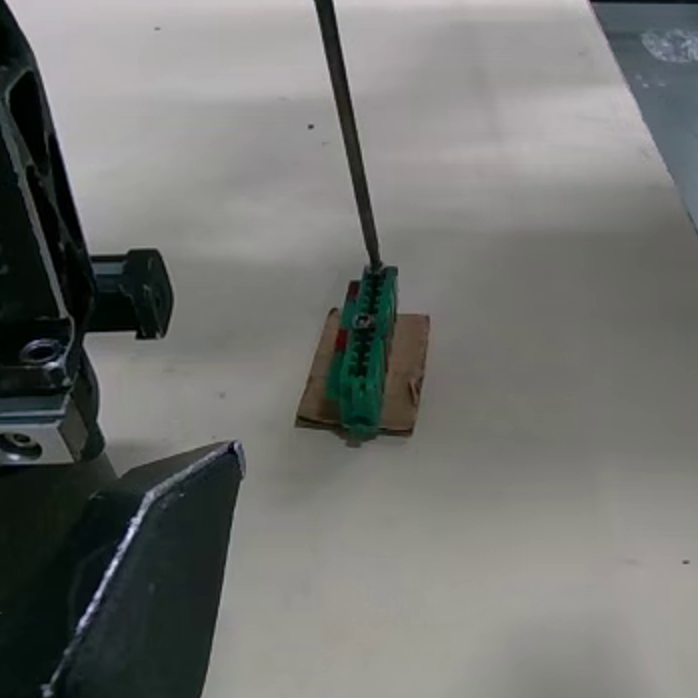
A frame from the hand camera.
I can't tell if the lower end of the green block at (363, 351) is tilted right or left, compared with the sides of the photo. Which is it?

Left.

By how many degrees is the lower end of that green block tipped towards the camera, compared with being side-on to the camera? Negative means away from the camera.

41

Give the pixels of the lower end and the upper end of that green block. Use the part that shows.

(349, 435) and (377, 265)

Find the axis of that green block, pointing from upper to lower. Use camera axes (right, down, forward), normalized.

x=-0.14, y=0.75, z=-0.65

